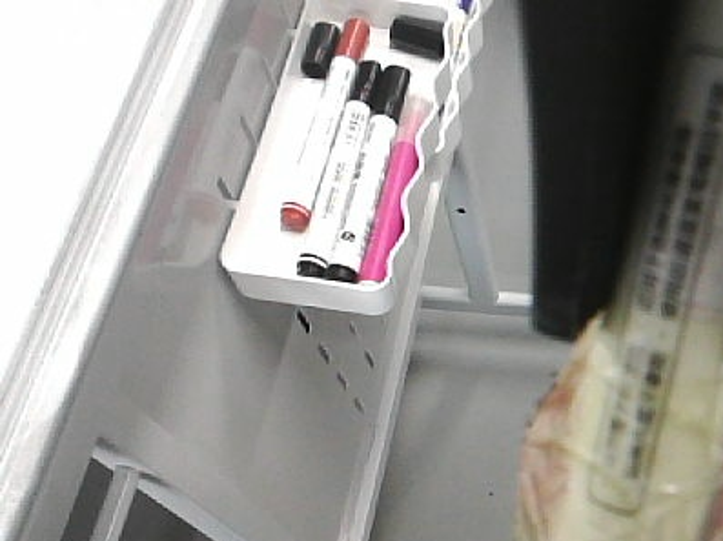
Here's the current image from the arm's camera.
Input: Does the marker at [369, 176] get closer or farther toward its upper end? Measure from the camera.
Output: Farther.
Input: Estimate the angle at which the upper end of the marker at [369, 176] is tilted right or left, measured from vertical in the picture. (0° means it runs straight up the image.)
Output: Right by 14°.
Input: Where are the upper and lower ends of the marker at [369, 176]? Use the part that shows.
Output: [397, 65] and [342, 282]
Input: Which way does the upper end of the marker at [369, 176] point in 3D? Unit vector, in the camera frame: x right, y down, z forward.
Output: [0.22, -0.82, 0.53]
